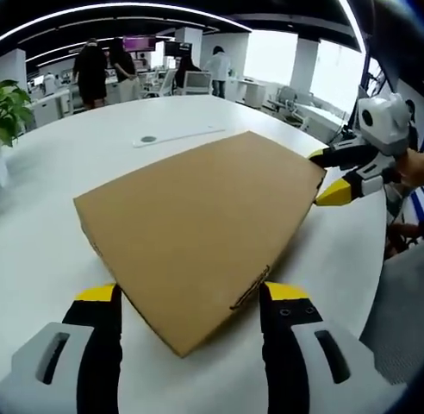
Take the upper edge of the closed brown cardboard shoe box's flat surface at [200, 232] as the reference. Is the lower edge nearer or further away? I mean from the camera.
nearer

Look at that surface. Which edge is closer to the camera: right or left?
left

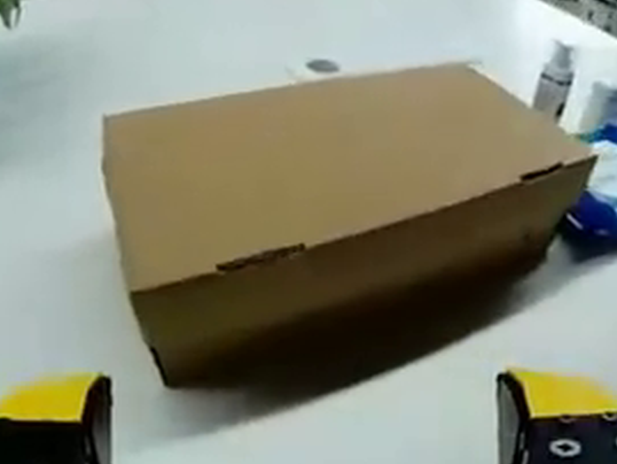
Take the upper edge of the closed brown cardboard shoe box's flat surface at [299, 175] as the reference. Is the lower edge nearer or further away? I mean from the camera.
nearer

